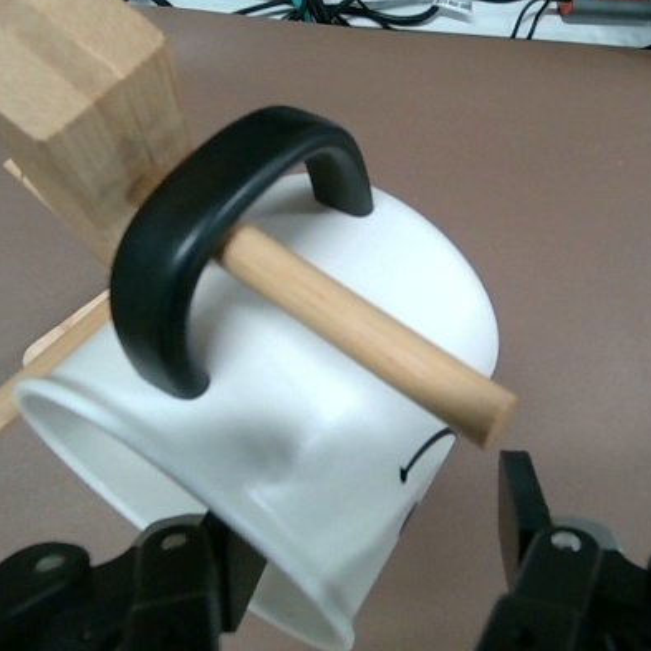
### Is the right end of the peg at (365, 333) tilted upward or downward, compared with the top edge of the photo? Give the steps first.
Ends: right (506, 423); left (223, 241)
Result: Down

